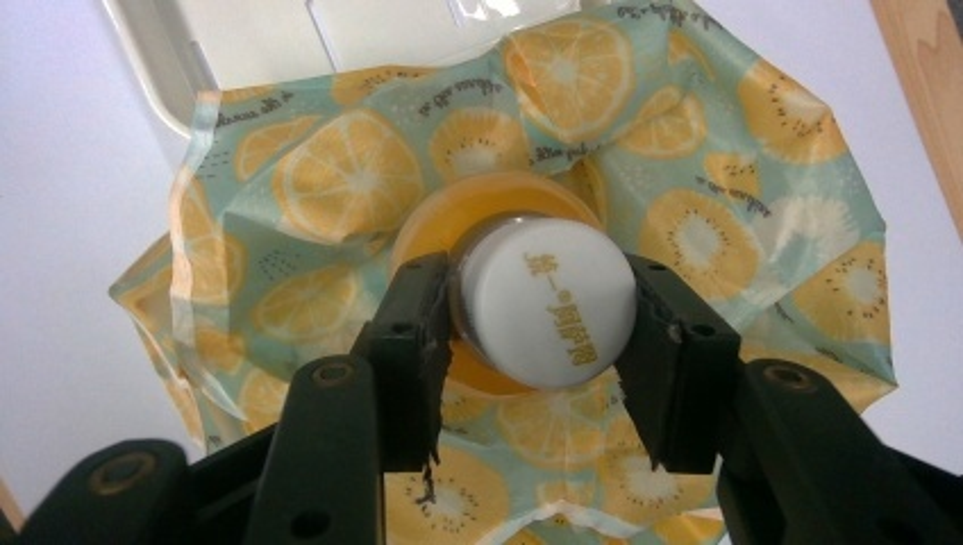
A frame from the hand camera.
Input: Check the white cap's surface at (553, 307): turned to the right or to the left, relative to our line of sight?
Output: Right.
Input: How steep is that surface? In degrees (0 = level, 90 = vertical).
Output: 4 degrees.
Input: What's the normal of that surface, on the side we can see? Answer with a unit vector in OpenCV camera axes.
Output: [0.13, 0.00, -0.99]
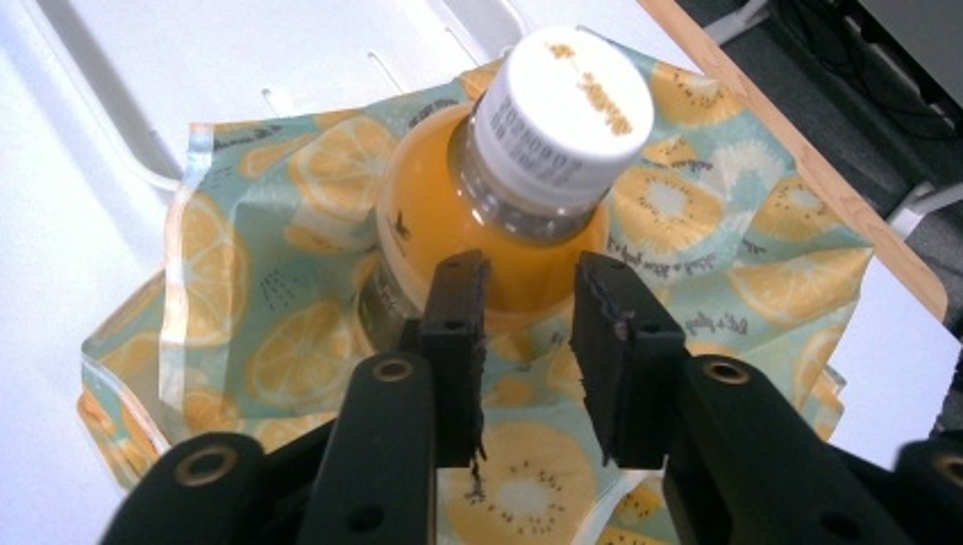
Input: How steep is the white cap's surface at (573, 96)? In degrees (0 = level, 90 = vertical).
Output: 4 degrees.
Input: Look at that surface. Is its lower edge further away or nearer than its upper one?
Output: Nearer.
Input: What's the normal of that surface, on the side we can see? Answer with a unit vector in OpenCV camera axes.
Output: [0.23, -0.33, -0.92]
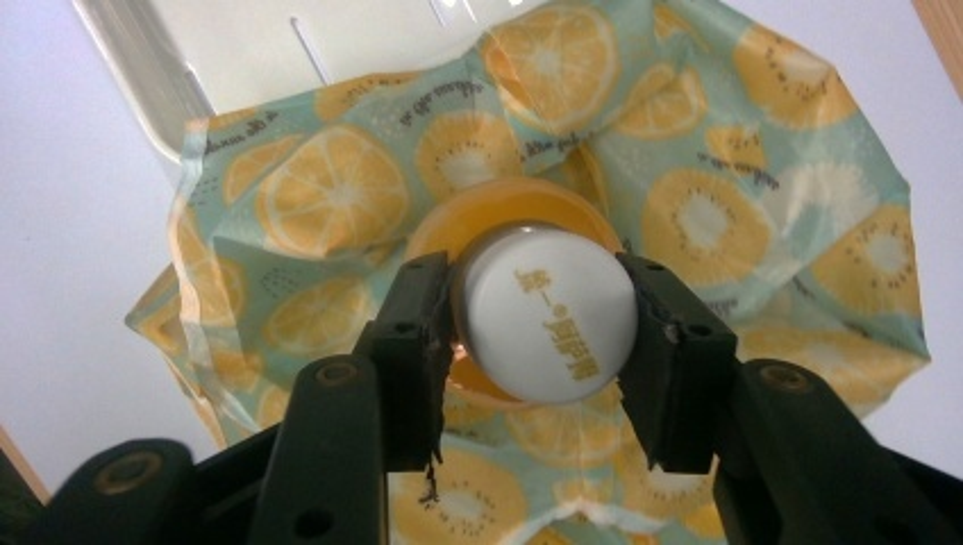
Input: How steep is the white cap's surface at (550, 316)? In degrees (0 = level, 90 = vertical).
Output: 8 degrees.
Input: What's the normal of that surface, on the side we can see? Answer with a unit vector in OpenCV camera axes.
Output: [0.03, -0.06, -1.00]
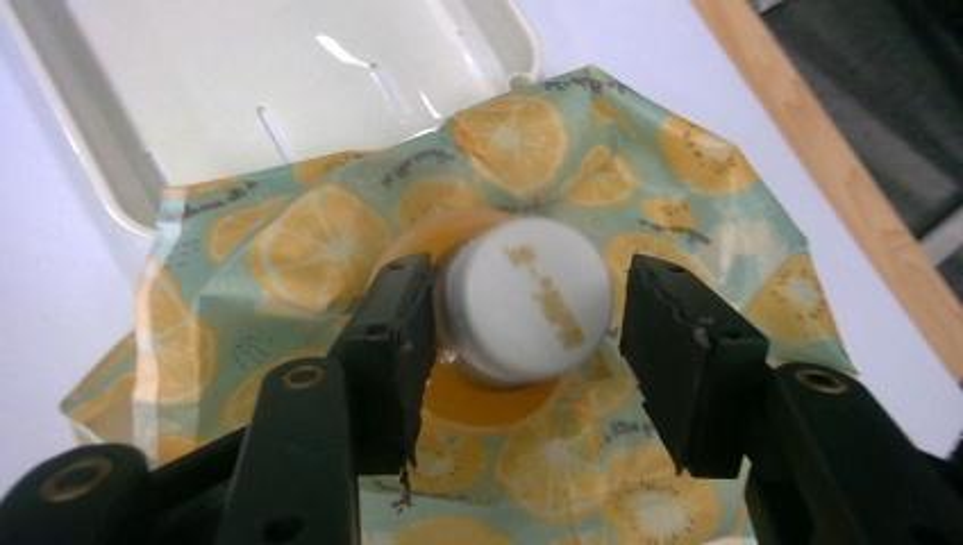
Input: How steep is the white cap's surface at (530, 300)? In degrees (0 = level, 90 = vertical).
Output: 2 degrees.
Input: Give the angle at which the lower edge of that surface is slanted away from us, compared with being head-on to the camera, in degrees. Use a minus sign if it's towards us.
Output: -7
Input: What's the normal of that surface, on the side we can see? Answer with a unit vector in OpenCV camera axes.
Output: [0.22, -0.17, -0.96]
